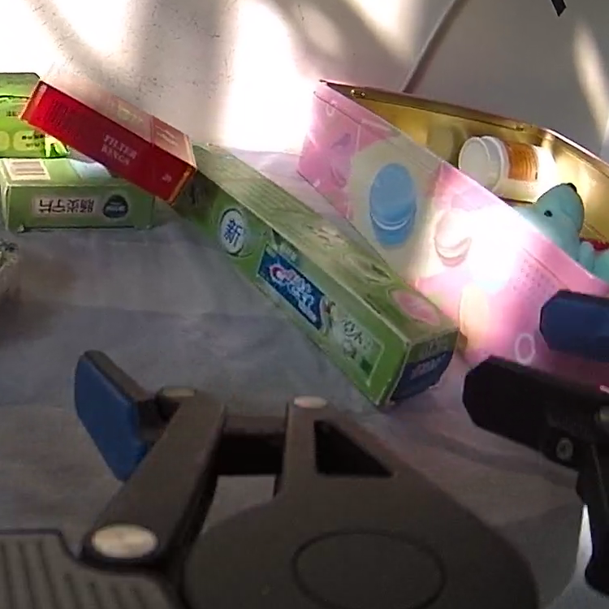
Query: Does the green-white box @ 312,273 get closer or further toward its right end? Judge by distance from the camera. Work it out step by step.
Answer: Ends: right 431,389; left 184,163
Axis, left to right (right, down, forward): (0.60, 0.56, -0.57)
Result: closer
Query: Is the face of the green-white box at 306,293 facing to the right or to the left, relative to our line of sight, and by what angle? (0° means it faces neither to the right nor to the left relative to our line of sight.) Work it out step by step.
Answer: Normal (right, down, forward): (-0.71, 0.09, -0.70)
Result: 45° left
